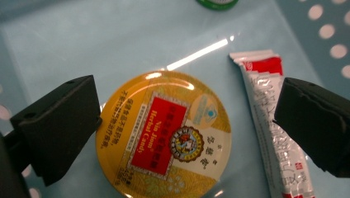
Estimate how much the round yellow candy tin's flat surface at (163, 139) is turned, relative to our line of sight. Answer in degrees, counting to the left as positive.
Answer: -2
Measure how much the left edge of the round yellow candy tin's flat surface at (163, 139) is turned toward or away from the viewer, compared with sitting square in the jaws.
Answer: toward the viewer by 5 degrees
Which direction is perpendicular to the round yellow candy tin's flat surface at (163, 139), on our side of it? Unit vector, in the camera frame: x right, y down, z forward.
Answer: [0.09, -0.11, -0.99]
